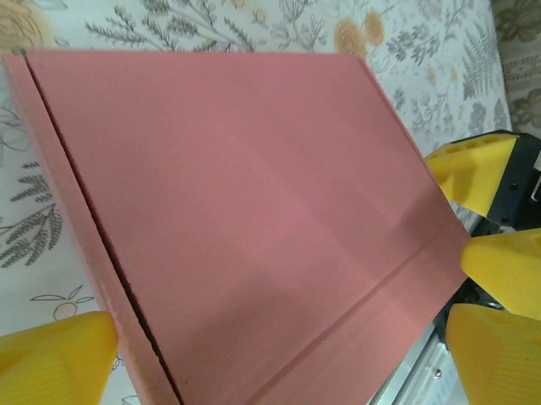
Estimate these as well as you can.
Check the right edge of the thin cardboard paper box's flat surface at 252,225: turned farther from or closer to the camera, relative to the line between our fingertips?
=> farther from the camera
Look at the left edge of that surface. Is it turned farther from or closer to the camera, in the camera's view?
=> closer to the camera
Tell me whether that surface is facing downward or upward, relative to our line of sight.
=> upward
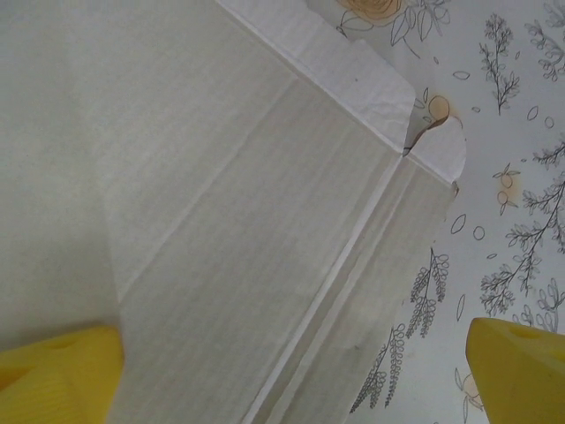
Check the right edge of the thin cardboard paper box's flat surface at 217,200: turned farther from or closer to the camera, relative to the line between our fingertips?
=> farther from the camera
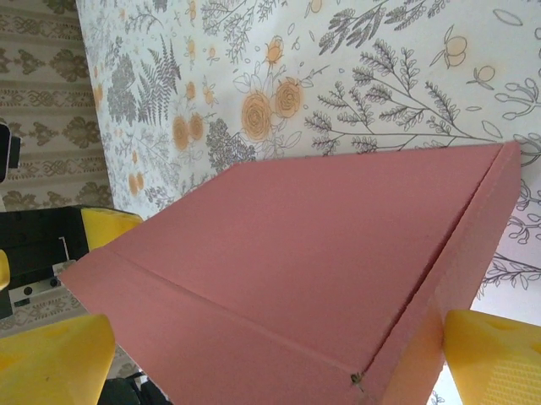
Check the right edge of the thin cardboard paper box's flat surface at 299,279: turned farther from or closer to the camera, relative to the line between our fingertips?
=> closer to the camera
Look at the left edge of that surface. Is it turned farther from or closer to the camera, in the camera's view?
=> farther from the camera
